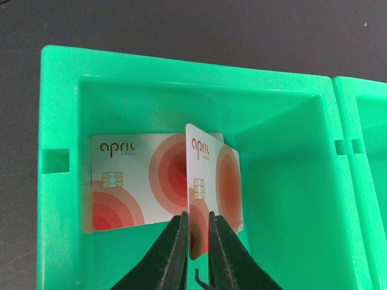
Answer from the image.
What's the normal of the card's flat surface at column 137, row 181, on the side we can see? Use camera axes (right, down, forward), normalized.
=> x=0.32, y=-0.16, z=-0.93
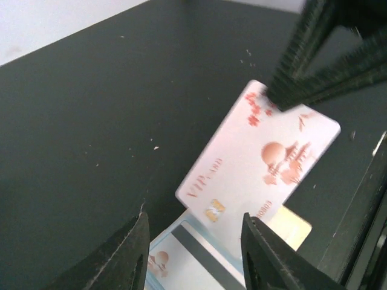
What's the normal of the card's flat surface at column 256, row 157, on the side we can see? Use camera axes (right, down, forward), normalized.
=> x=-0.51, y=-0.13, z=-0.85
